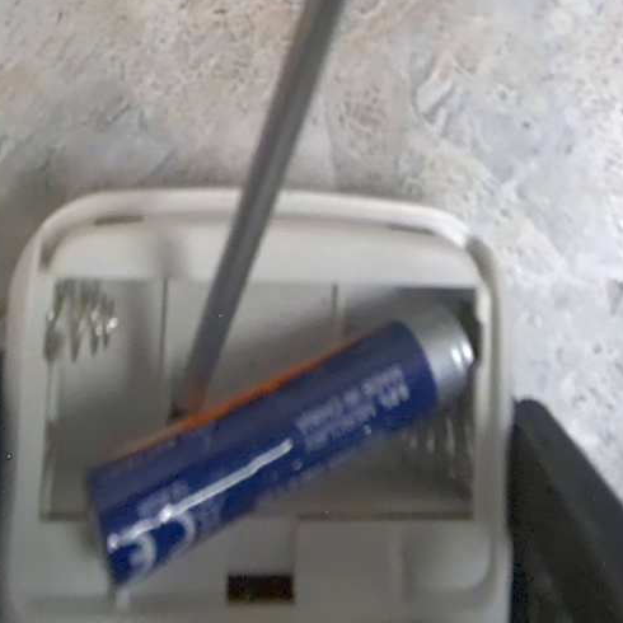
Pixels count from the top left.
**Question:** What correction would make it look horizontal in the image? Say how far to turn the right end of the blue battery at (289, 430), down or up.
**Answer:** turn it down by 28°

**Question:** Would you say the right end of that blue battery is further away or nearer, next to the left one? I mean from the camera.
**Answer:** further away

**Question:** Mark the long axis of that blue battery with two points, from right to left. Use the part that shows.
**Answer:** (468, 334) and (97, 532)

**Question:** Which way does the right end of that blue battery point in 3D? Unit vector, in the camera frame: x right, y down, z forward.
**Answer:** [0.90, -0.39, 0.21]

